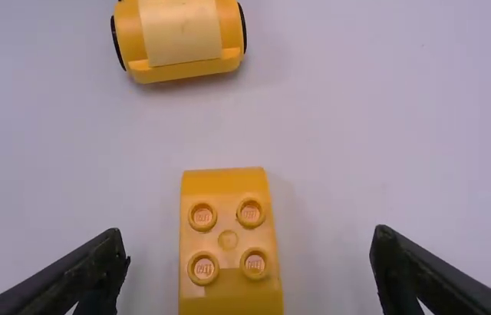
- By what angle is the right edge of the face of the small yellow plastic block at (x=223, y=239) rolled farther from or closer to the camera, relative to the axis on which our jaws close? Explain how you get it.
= Normal (right, down, forward): (0.00, -0.47, -0.88)
Line between the fingertips: (1.00, -0.01, -0.01)
Result: 1 degree farther from the camera
